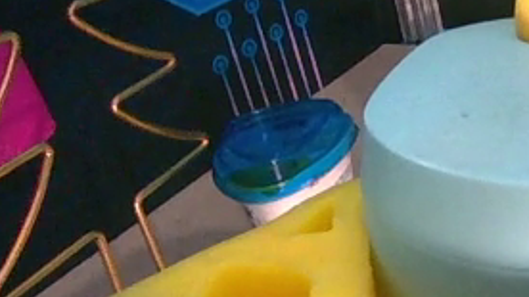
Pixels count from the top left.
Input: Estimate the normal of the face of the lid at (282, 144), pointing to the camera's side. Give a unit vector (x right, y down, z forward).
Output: (-0.22, -0.76, -0.61)
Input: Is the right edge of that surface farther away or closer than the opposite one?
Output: Closer
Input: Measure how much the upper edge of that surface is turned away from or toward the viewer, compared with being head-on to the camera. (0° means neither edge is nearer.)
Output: Away from the viewer by 51 degrees
